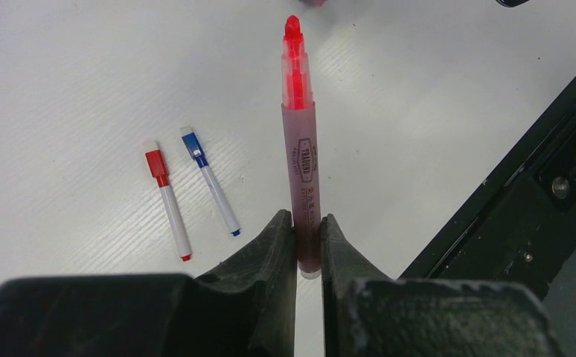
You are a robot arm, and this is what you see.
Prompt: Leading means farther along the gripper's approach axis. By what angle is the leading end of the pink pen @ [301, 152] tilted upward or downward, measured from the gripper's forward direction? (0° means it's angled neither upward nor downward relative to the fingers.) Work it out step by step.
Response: Ends: upper [290, 16]; lower [312, 278]
Axis, lower to upper (right, down, forward): [-0.09, -0.87, -0.49]
Fingers: [0.07, -0.77, 0.63]
Result: upward by 69 deg

